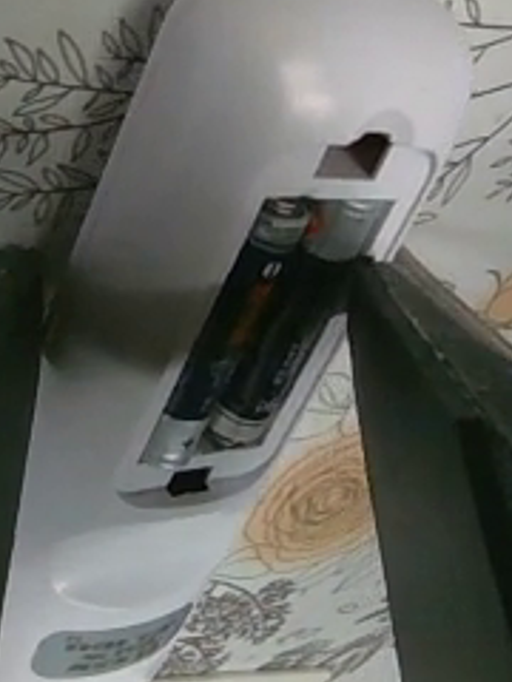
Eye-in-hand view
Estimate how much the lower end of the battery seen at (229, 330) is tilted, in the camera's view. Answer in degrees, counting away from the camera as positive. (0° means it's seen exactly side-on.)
33
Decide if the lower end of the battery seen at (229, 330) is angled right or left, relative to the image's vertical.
Left.
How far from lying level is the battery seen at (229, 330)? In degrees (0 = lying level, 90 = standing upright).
1 deg.
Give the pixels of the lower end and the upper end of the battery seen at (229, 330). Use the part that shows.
(158, 469) and (297, 196)
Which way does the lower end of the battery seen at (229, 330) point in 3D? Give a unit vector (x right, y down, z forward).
[-0.40, 0.75, 0.53]
